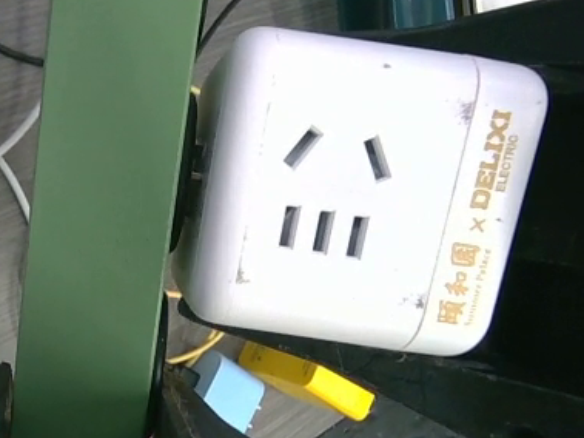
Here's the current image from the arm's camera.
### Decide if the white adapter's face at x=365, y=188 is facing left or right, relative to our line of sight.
right

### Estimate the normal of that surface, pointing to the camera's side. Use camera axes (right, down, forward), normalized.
[0.31, 0.05, -0.95]

